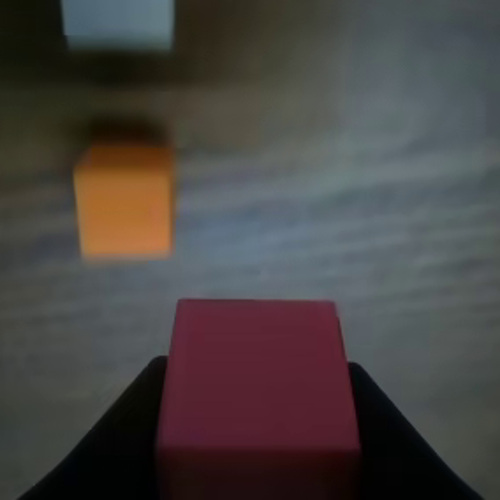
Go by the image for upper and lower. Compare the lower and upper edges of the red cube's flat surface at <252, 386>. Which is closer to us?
Lower

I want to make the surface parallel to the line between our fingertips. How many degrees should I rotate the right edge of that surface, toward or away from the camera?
Turn it 4 degrees toward the camera

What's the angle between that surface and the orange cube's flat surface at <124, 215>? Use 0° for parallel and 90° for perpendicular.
77 degrees

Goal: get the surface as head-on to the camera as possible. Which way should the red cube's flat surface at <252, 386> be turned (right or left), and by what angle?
Turn it 3 degrees left

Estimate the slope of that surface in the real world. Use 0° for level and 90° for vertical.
78 degrees

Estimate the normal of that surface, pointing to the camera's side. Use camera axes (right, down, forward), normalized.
[0.04, -0.76, -0.65]

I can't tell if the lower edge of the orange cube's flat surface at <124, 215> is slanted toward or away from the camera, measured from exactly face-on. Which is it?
Away

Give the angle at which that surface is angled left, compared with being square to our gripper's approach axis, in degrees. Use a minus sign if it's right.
-8

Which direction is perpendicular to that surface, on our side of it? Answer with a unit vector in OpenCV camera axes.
[0.07, 0.47, -0.88]

